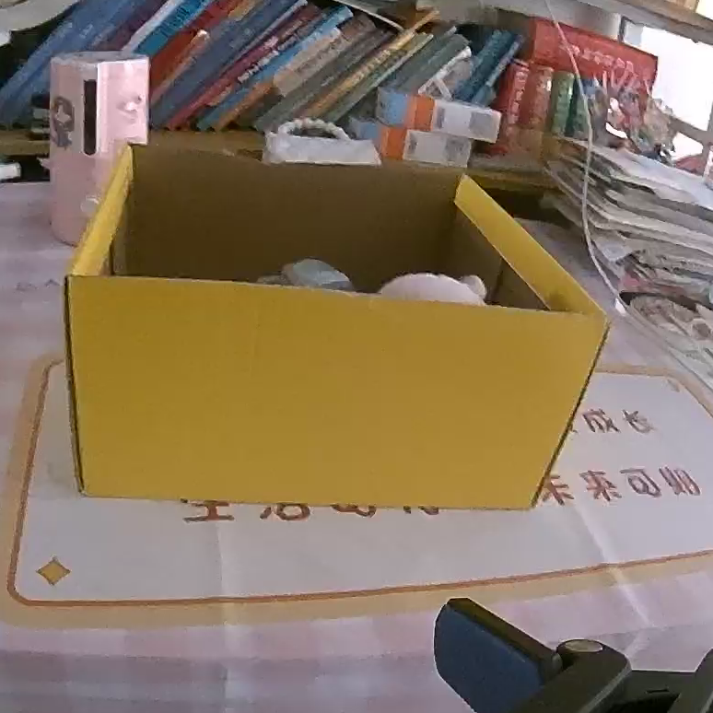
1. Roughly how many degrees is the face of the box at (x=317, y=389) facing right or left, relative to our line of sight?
Right by 8°
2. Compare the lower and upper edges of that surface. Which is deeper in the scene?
The lower edge
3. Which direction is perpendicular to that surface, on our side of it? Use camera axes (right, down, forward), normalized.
[0.17, 0.55, -0.82]
